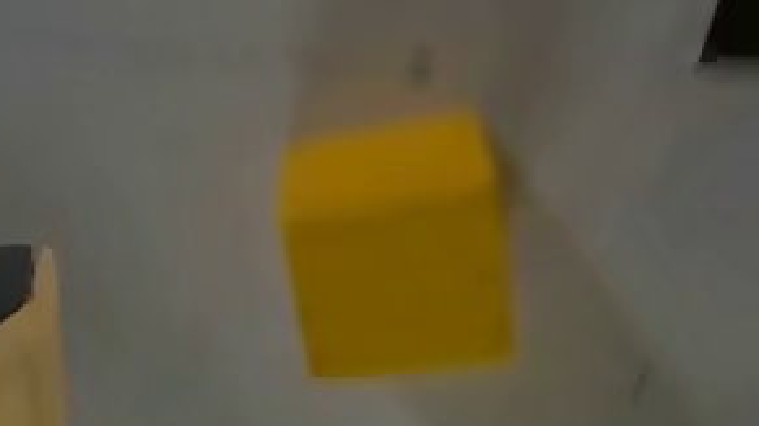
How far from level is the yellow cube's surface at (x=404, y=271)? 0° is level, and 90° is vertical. 3°
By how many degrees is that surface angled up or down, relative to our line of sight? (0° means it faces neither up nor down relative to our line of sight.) Down by 25°
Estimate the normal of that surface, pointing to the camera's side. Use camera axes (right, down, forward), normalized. x=0.04, y=0.36, z=-0.93
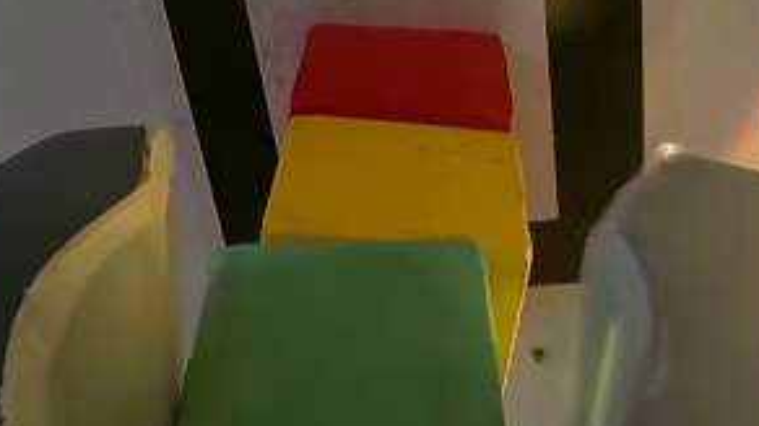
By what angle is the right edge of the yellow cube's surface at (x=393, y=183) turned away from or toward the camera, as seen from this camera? Away by 5°
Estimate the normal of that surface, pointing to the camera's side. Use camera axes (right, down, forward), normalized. x=0.05, y=-0.73, z=-0.69
